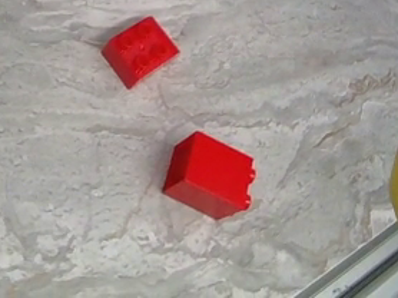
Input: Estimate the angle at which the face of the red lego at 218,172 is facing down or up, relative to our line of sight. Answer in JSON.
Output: {"direction": "up", "degrees": 15}
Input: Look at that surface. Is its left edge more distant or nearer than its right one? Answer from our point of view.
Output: nearer
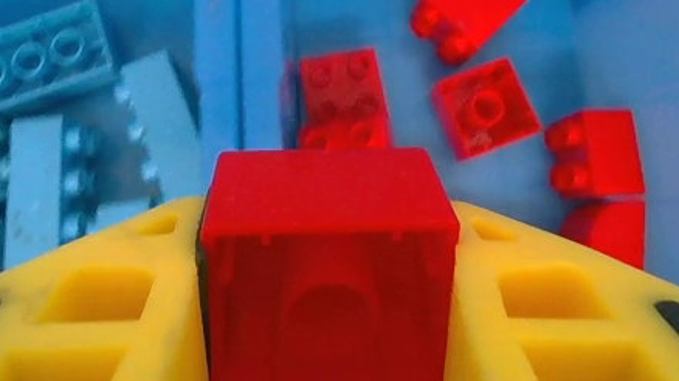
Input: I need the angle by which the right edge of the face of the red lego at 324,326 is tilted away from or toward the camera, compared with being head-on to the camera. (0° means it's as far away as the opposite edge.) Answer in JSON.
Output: {"direction": "away", "degrees": 1}
